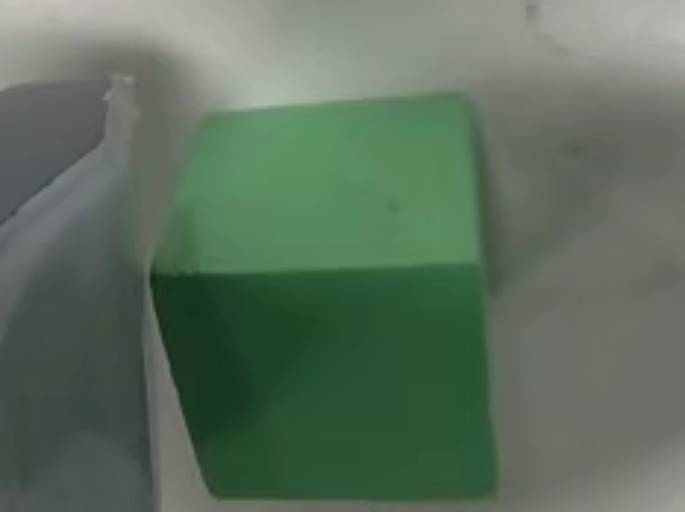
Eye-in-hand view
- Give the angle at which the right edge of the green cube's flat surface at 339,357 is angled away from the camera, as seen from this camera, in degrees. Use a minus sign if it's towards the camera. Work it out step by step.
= Normal (right, down, forward): (-0.04, 0.51, -0.86)
Result: -3
